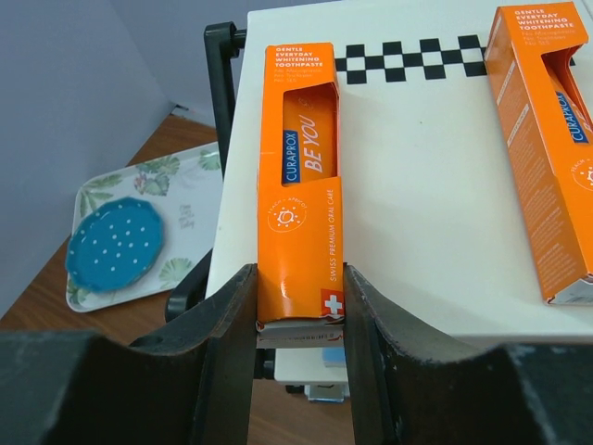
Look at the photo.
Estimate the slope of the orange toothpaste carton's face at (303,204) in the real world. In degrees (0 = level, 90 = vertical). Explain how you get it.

Normal (right, down, forward): (-0.08, -0.47, -0.88)
Up: (-0.13, -0.49, -0.86)
Result: 3°

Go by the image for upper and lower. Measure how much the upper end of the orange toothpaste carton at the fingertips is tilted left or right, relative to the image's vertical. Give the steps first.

Ends: upper (297,43); lower (302,346)
Result: 1° left

